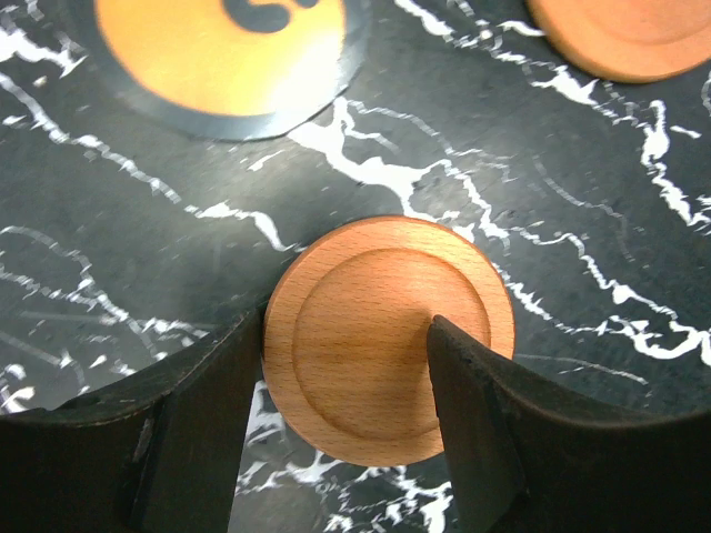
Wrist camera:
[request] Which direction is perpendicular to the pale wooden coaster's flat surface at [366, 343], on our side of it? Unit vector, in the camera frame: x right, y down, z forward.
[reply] [0.12, 0.16, -0.98]
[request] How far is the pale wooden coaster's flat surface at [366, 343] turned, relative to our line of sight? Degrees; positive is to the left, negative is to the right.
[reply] -9
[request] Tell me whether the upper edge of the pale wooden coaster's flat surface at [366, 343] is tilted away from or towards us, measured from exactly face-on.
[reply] Towards
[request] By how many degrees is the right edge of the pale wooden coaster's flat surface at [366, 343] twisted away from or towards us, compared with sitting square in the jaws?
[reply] 6° away
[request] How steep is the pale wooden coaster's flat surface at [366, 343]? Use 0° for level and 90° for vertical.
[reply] 1°
